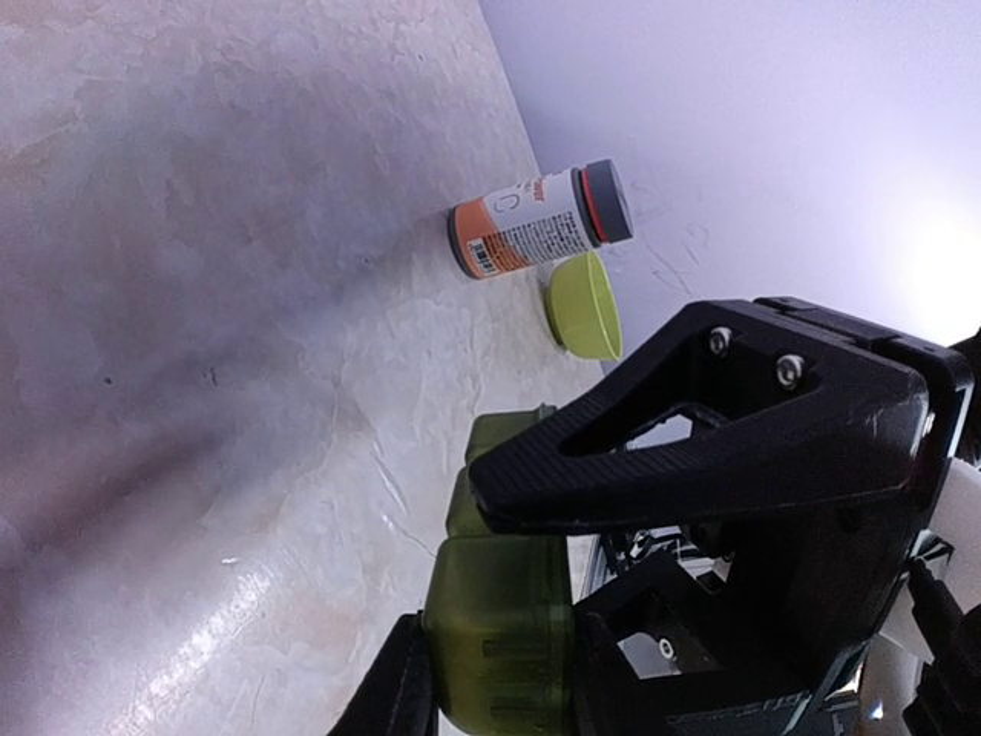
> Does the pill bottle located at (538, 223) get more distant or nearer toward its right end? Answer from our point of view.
nearer
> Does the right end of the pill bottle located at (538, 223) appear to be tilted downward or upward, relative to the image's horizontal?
up
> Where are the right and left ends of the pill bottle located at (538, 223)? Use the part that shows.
(625, 197) and (452, 251)
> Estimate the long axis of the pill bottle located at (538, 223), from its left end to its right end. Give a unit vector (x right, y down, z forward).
x=0.90, y=-0.22, z=-0.37
